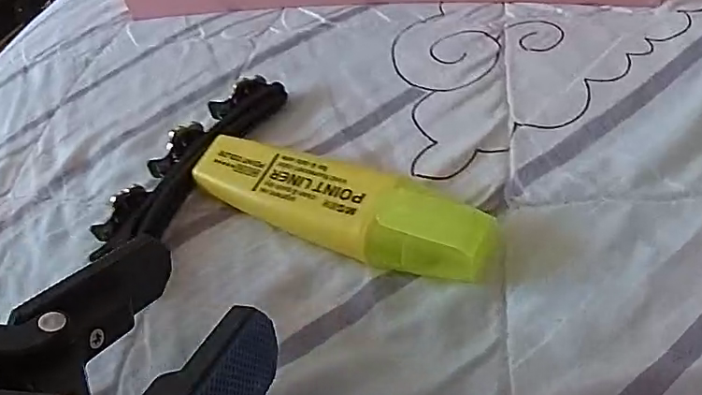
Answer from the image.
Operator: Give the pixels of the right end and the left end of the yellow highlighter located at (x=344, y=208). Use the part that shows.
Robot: (x=493, y=256) and (x=198, y=155)
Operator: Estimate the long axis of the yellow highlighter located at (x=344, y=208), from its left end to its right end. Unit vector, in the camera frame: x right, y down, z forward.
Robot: (0.80, 0.25, -0.55)
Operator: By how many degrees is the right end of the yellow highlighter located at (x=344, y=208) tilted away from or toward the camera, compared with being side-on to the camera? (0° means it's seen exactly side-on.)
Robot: 37° toward
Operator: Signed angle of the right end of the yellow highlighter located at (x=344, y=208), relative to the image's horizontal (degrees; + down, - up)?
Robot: 19
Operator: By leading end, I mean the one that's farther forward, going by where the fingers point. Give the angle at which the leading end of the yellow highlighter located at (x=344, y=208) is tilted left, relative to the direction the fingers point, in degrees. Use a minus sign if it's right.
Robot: 68
